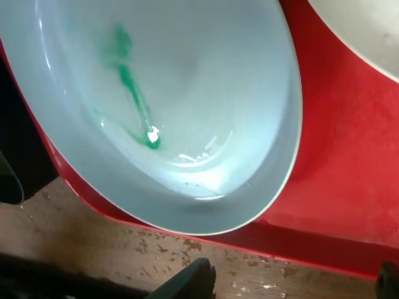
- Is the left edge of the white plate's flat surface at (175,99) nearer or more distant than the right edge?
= More distant.
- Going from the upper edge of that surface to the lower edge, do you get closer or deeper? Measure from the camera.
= Deeper.
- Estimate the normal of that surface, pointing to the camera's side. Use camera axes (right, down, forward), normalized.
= (-0.56, 0.38, -0.74)
